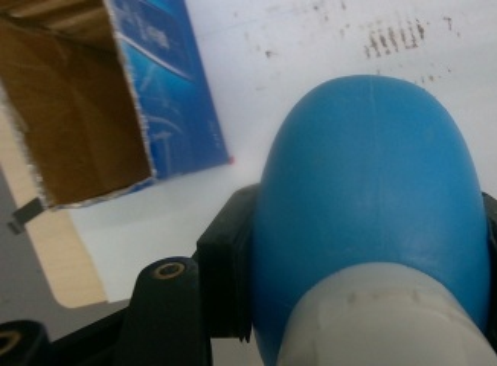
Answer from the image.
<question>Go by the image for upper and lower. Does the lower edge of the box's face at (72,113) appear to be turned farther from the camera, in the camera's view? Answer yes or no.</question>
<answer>No.</answer>
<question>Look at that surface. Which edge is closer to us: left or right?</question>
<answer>The left edge.</answer>
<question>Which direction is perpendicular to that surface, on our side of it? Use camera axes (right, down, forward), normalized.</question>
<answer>x=0.92, y=-0.24, z=-0.32</answer>
